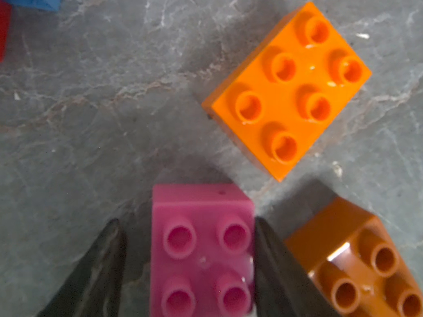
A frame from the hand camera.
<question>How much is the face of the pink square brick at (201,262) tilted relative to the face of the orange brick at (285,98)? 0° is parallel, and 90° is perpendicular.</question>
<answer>1 deg.</answer>
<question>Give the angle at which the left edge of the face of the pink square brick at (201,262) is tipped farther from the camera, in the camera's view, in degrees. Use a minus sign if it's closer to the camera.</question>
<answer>-10</answer>
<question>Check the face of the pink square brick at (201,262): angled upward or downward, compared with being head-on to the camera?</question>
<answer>Down.</answer>
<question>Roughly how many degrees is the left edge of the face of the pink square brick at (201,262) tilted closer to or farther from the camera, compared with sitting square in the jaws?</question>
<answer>6 deg closer.</answer>
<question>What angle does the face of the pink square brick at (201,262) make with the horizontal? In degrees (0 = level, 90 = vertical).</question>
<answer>2 deg.</answer>
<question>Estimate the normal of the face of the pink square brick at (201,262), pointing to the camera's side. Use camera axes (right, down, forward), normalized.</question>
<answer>(0.19, 0.20, -0.96)</answer>
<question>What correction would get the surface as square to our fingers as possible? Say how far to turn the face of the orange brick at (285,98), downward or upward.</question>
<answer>Turn it 30 deg down.</answer>
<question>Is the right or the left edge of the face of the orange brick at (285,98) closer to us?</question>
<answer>Left.</answer>
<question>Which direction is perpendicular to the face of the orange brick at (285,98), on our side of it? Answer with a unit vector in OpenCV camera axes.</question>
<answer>(0.21, 0.21, -0.96)</answer>
